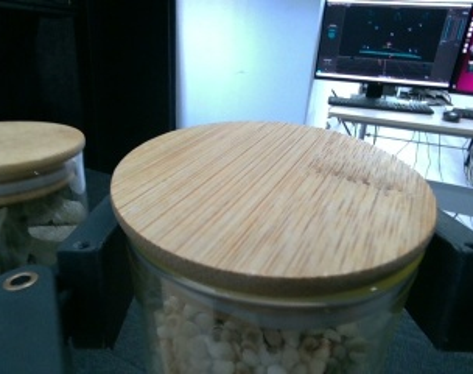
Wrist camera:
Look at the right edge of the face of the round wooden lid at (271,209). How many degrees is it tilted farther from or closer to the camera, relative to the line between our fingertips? 1° farther
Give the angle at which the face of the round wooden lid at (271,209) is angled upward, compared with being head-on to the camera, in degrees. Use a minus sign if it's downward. 56
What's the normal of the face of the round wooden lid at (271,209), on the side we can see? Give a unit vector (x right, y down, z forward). [0.04, -0.86, -0.51]
